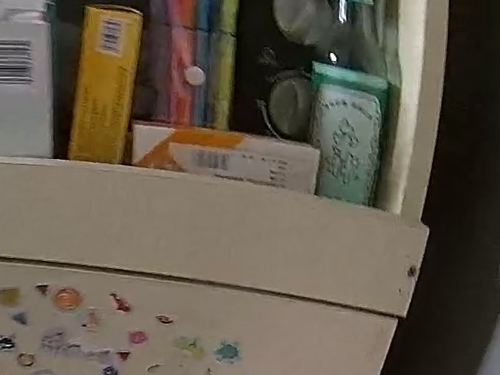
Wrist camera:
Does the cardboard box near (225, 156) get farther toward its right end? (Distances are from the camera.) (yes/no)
yes
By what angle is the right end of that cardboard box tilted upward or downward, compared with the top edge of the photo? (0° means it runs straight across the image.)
8 degrees down
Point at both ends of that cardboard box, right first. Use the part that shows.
(317, 172) and (132, 145)
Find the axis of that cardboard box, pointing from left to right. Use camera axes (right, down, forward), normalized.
x=0.95, y=0.10, z=0.29
